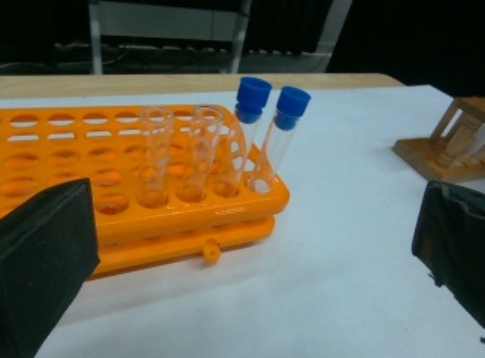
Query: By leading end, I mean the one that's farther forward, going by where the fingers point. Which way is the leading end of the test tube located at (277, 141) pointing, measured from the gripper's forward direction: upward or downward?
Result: downward
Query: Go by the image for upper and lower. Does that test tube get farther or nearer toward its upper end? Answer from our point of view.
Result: nearer
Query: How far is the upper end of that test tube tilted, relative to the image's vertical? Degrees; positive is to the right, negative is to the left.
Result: 22
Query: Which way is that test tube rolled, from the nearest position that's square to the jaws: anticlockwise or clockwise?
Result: clockwise
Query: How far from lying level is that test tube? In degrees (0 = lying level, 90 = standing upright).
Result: 86°
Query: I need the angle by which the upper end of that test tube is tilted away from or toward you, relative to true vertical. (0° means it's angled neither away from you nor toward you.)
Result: 3° toward me
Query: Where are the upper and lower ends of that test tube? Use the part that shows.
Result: (298, 88) and (256, 191)
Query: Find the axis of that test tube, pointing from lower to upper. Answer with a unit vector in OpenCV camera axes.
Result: x=0.25, y=-0.70, z=-0.67
